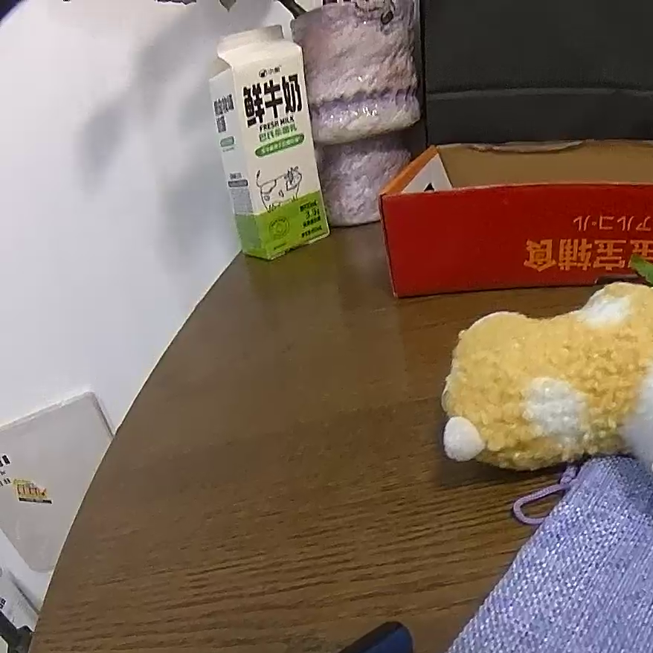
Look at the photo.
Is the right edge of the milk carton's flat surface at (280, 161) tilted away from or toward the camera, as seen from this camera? Away
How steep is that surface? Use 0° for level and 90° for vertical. 89°
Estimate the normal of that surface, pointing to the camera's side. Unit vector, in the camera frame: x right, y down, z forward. (0.50, 0.21, -0.84)
